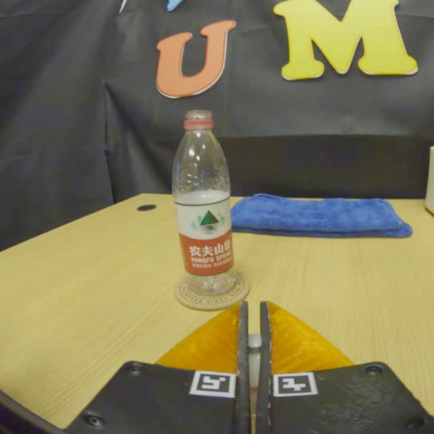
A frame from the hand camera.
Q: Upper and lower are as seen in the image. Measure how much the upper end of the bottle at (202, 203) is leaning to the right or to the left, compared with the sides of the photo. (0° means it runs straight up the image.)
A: Left by 4 degrees
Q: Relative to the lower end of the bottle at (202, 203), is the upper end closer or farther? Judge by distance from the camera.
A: Closer
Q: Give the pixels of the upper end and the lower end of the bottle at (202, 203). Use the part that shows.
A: (199, 110) and (212, 296)
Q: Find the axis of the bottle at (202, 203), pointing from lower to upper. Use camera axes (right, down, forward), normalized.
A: [-0.06, -0.98, -0.21]
